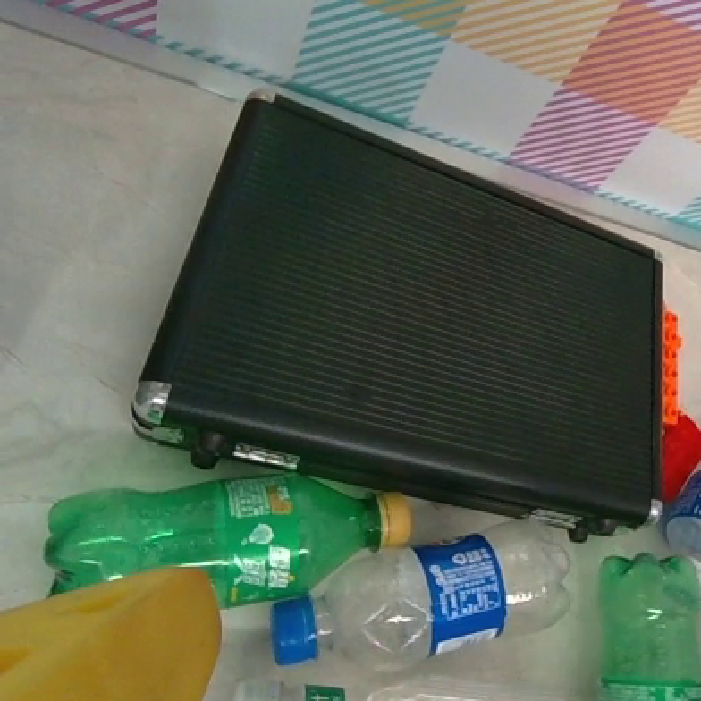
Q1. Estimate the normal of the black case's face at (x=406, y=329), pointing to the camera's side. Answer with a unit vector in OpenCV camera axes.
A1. [0.25, -0.35, -0.90]

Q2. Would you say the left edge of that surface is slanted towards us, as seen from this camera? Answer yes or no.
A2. yes

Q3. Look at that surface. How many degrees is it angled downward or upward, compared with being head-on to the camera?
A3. up by 23 deg

